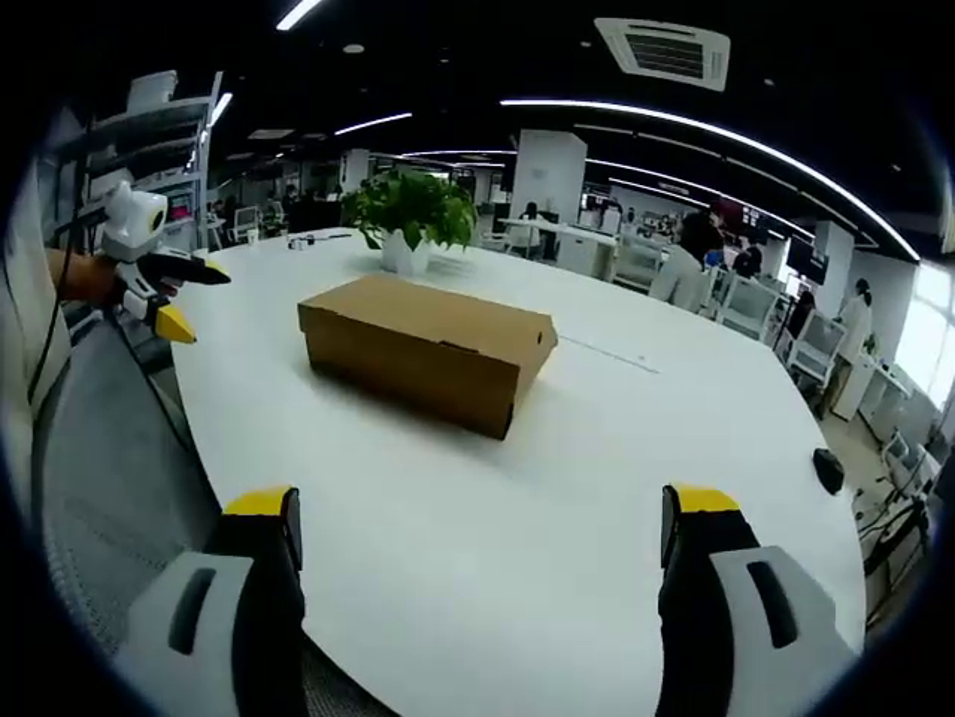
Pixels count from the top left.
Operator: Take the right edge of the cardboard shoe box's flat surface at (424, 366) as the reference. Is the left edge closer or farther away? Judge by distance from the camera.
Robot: farther away
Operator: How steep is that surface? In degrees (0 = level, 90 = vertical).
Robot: 88 degrees
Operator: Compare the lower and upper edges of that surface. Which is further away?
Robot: the lower edge
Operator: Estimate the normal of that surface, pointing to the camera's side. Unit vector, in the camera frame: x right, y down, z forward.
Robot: [-0.39, 0.45, -0.80]
